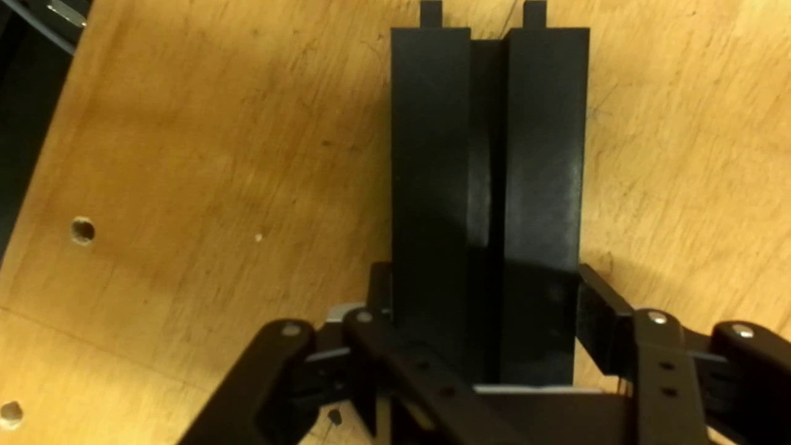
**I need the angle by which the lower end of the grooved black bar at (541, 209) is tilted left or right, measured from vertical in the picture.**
1° left

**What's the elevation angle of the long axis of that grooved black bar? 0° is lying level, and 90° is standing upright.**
3°

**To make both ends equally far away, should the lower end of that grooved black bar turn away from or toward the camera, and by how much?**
turn it 7° toward the camera

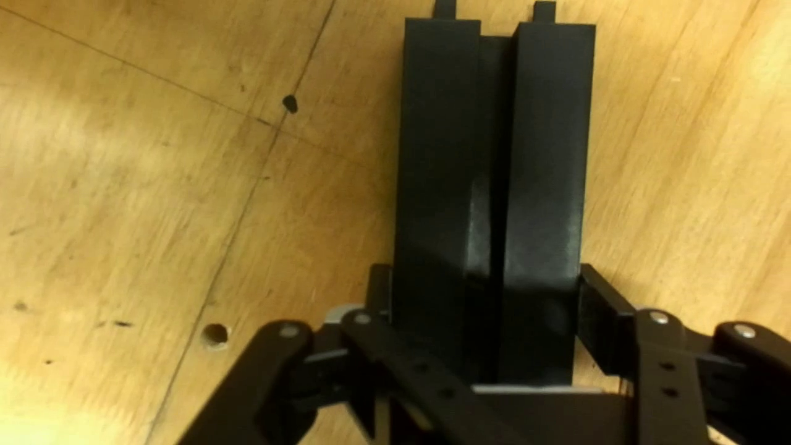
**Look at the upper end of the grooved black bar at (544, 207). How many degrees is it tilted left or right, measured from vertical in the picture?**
3° right

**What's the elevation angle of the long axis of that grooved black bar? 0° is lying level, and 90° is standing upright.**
0°

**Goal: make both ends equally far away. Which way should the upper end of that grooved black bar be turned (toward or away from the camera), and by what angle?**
0°

